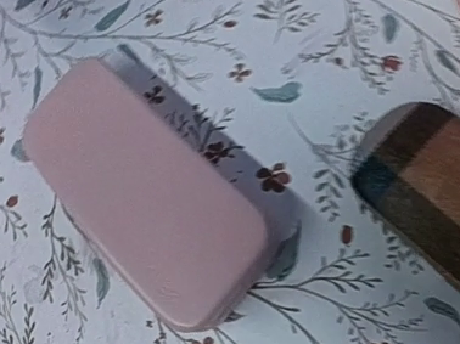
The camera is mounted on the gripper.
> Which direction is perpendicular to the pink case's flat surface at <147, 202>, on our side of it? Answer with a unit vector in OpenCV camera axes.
[-0.27, -0.29, -0.92]
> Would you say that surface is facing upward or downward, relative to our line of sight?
Up
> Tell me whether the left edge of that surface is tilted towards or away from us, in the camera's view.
Away
